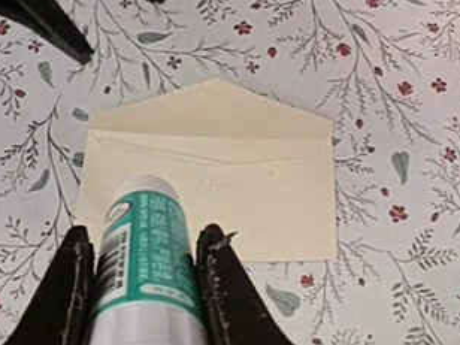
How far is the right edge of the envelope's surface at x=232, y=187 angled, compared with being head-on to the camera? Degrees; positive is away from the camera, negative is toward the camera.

6

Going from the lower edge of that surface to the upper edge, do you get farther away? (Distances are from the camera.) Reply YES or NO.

YES

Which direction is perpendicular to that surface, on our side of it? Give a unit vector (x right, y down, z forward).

[0.10, -0.28, -0.95]

